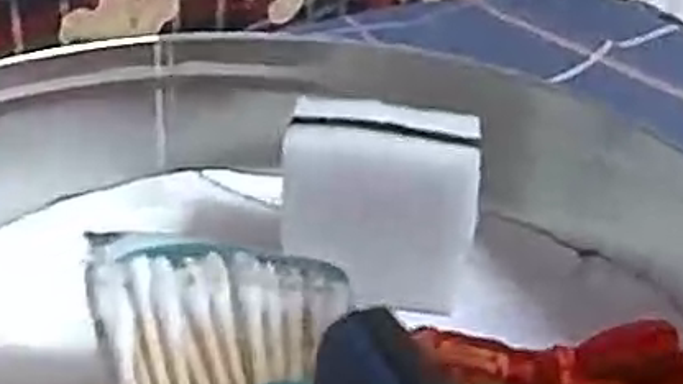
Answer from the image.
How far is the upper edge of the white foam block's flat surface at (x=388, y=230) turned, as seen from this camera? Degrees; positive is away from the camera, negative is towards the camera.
-32
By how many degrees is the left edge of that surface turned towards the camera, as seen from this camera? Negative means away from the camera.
-4
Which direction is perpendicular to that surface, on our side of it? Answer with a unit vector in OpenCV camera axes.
x=-0.10, y=0.49, z=-0.86
